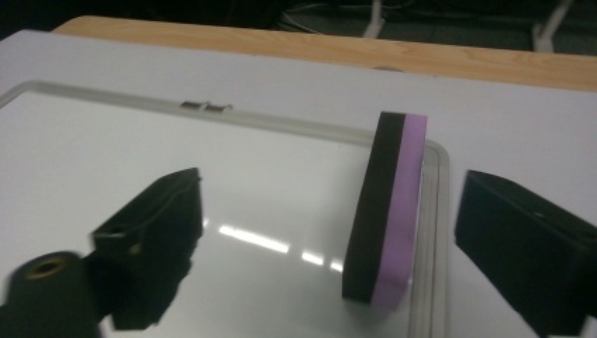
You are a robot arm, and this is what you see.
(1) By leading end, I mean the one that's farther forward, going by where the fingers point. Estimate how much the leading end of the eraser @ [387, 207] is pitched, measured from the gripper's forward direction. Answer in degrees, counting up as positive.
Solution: 34
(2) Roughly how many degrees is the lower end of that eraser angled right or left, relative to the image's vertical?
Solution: 12° left
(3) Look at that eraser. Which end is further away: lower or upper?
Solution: upper
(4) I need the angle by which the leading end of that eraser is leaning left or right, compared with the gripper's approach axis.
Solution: 24° right
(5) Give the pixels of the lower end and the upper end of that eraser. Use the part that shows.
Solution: [366, 304] and [407, 113]
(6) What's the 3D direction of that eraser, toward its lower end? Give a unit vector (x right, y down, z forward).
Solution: [-0.34, 0.74, -0.58]
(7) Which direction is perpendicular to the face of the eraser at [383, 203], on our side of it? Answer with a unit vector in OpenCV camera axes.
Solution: [-0.08, -0.63, -0.77]
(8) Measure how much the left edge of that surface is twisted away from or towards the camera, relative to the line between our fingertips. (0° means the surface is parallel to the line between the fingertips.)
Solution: 5° away
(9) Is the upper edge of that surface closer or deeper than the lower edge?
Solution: deeper
